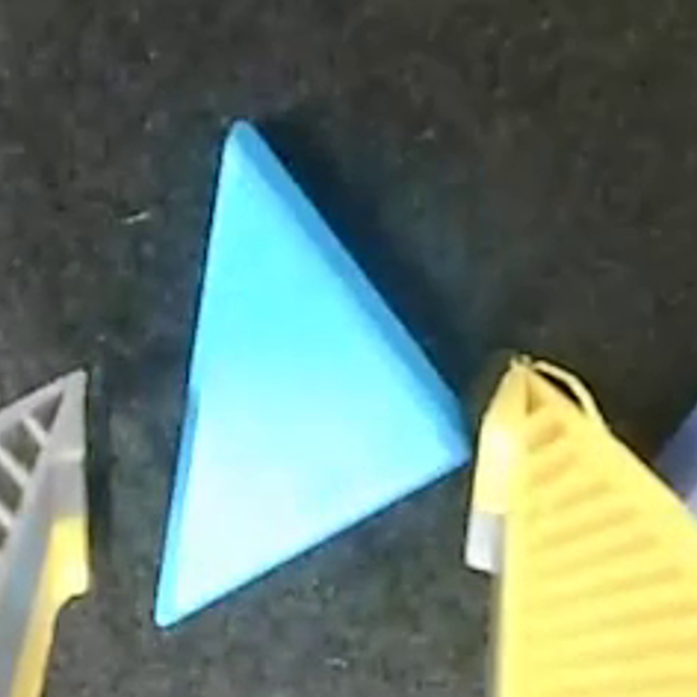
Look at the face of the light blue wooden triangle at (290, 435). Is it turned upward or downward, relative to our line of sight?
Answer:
downward
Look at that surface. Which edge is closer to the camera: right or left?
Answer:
the right edge
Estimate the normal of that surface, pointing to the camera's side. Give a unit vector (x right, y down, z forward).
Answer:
(-0.16, 0.42, -0.89)
